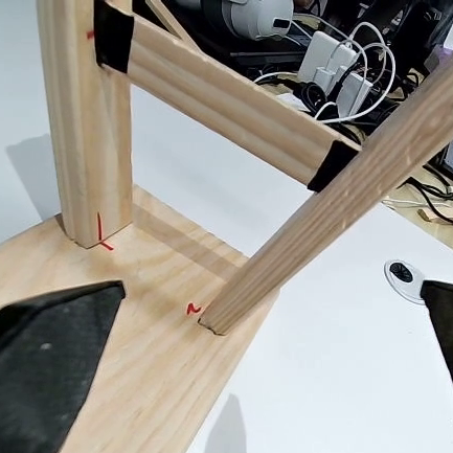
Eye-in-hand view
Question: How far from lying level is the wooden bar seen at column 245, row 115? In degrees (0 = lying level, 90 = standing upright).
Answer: 1°.

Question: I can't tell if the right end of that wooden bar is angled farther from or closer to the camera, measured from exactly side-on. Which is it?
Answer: Closer.

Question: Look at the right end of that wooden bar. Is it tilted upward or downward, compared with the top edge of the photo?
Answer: Down.

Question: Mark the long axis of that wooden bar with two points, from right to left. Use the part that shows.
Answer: column 342, row 174 and column 126, row 44

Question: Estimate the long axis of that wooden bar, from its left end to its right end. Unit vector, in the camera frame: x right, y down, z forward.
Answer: (0.84, 0.51, -0.21)

